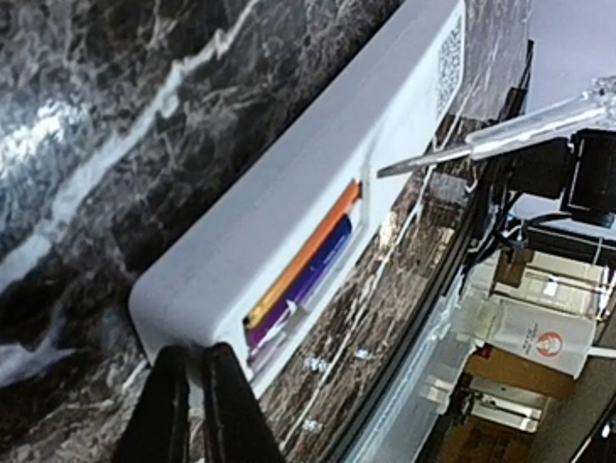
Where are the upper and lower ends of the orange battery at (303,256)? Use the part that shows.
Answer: (358,183) and (246,327)
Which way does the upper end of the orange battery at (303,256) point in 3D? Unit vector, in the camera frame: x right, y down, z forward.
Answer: (0.50, -0.64, 0.58)
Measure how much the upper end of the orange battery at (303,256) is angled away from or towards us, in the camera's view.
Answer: 34 degrees away from us
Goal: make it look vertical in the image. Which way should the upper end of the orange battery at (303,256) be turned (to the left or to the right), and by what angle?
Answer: Turn it 38 degrees to the left
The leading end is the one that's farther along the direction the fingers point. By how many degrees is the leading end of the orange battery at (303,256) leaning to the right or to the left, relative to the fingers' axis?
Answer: 40 degrees to the right
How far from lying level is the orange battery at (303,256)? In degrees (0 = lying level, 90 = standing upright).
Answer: 2 degrees
